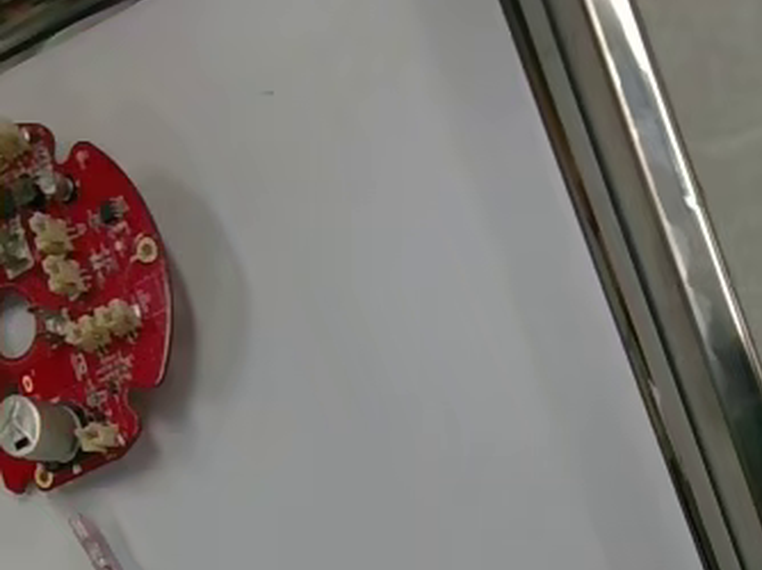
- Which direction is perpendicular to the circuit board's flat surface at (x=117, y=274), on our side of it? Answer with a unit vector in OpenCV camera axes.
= (-0.39, -0.27, -0.88)
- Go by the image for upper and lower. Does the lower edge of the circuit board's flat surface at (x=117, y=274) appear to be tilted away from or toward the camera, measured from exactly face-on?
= toward the camera
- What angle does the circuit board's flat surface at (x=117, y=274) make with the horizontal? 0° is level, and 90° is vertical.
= 8 deg
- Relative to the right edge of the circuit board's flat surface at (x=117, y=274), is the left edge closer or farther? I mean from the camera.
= farther
